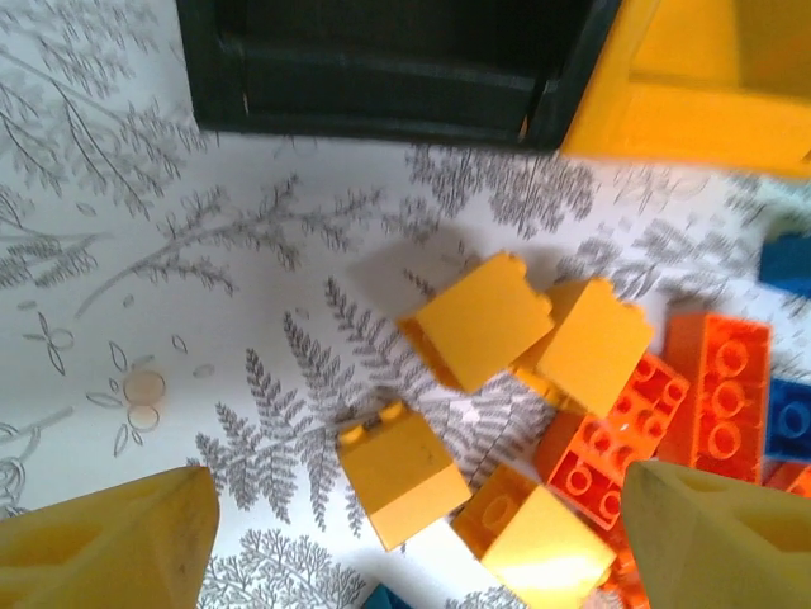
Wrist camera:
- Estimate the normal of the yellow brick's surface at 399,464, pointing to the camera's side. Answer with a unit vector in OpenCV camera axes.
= x=-0.24, y=-0.64, z=-0.73
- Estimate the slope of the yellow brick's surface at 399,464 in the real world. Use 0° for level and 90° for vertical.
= 45 deg
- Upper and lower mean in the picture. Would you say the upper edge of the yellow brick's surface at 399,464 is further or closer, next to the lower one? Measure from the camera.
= further
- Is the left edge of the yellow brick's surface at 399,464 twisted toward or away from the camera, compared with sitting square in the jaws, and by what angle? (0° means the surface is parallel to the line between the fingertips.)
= away from the camera by 12 deg
